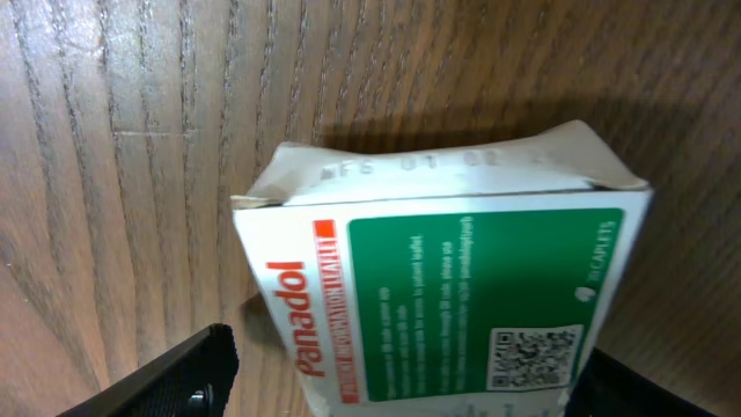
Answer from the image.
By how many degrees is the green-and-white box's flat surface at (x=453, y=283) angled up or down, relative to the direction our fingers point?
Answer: down by 4 deg
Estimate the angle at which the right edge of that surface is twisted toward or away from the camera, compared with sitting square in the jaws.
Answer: toward the camera by 3 deg
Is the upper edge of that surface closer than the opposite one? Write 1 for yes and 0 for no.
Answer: 1
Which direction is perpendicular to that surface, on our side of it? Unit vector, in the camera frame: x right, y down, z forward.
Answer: x=-0.07, y=0.50, z=-0.87
